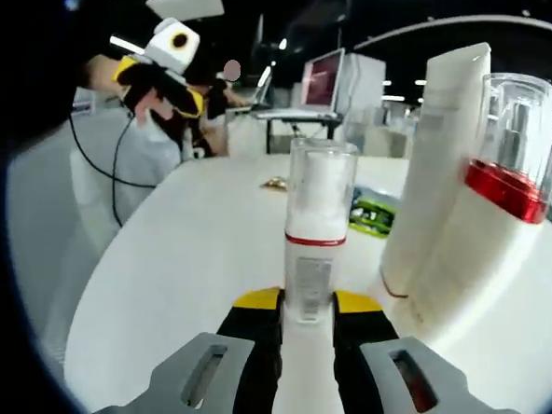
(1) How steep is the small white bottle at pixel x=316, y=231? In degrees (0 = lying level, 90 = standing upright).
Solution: 84°
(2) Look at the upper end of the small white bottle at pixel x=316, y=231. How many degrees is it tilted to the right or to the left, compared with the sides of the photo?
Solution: Right by 6°
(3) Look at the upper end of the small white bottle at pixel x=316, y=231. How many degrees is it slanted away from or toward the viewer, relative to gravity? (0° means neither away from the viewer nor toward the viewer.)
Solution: Away by 6°
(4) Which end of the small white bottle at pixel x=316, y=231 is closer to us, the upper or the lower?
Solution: Upper
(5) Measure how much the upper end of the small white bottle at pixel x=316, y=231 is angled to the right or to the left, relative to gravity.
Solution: Left by 1°
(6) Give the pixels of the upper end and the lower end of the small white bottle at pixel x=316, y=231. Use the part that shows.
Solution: x=325, y=139 and x=305, y=322
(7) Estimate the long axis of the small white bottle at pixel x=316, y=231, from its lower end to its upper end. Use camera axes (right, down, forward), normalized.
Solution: [0.02, -0.93, -0.38]
